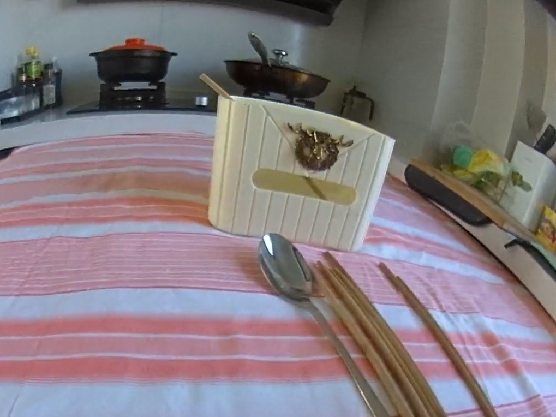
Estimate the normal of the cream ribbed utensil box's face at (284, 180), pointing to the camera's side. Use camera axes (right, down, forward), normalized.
[0.14, 0.37, -0.92]

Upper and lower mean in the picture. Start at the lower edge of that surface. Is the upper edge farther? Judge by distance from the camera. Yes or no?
no

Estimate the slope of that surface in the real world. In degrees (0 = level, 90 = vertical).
90°

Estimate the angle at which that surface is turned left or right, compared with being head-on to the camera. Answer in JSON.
{"direction": "right", "degrees": 10}

